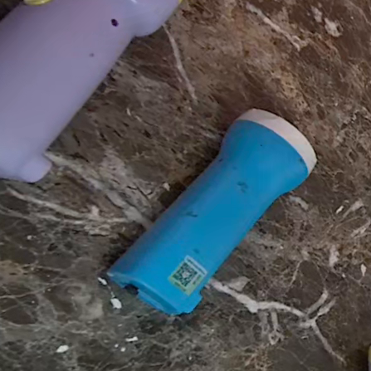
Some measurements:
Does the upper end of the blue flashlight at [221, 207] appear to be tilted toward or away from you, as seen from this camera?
away from me
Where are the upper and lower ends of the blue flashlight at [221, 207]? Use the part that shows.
[291, 124] and [141, 300]
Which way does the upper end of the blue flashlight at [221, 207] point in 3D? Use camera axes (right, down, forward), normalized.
[0.59, -0.76, 0.29]
